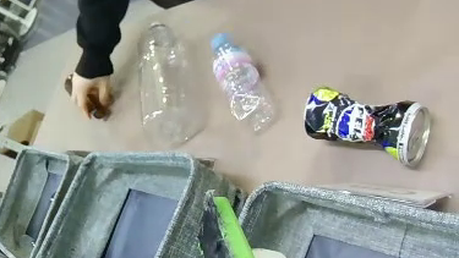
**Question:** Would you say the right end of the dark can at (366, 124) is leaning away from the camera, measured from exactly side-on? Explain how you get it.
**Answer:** Ends: right (428, 136); left (304, 112)
Axis, left to right (right, down, forward): [0.63, 0.16, -0.76]
Result: no

